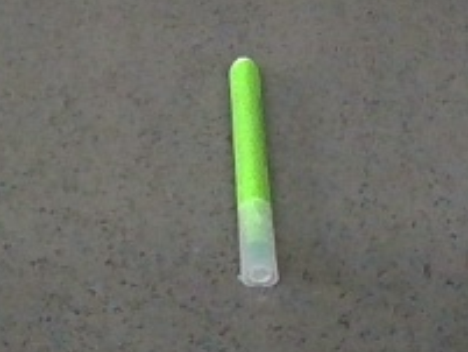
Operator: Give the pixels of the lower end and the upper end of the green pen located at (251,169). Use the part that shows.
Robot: (260,286) and (243,59)
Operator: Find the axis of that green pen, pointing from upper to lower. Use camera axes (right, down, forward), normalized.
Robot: x=0.04, y=0.75, z=-0.66
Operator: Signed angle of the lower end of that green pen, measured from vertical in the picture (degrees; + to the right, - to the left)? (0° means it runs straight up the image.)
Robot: 4
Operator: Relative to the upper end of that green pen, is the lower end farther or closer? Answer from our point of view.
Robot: Closer.
